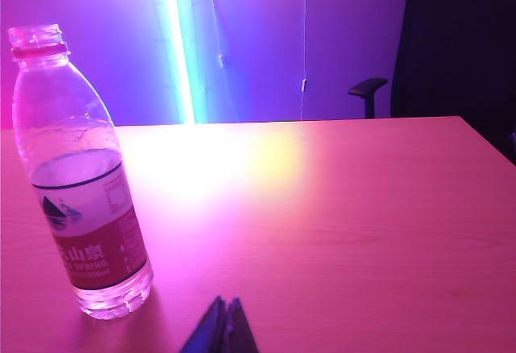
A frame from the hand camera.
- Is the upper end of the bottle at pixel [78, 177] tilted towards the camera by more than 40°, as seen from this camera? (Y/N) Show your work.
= Ends: upper [28, 26]; lower [125, 315]
Axis, lower to upper (right, down, forward): [-0.13, -0.91, -0.38]
Result: N
